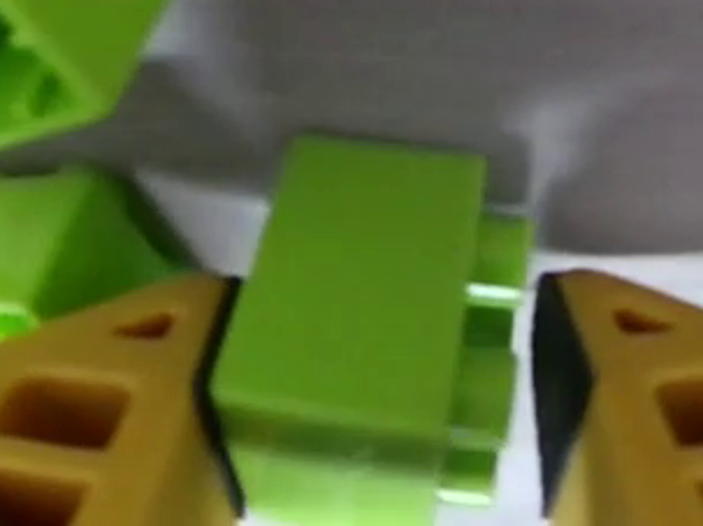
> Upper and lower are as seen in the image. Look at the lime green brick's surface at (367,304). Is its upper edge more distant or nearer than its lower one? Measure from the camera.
More distant
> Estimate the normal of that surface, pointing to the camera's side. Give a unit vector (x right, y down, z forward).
(0.03, -0.60, -0.80)
